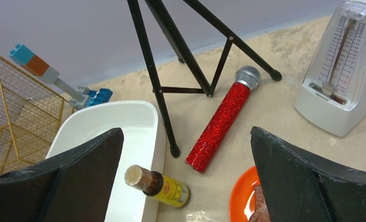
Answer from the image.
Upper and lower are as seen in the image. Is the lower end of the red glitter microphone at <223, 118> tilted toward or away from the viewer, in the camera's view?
toward the viewer
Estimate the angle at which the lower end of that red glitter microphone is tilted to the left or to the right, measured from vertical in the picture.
to the left by 31°
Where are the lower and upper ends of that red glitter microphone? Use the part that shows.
<193, 168> and <254, 67>
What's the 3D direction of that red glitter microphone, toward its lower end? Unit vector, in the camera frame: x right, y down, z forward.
(-0.54, 0.82, -0.18)
